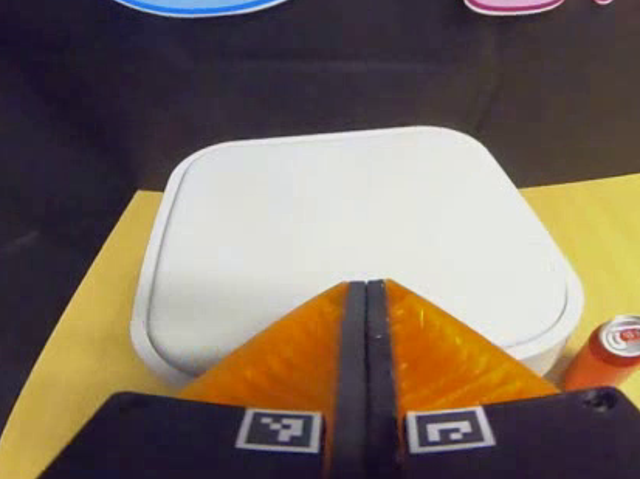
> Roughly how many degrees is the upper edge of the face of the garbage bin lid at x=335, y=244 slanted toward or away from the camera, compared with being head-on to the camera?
45° away from the camera
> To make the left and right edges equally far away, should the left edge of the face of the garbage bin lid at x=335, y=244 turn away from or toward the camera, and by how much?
turn it 5° toward the camera
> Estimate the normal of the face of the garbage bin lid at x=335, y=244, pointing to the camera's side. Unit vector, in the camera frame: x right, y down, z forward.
x=-0.08, y=-0.72, z=-0.69
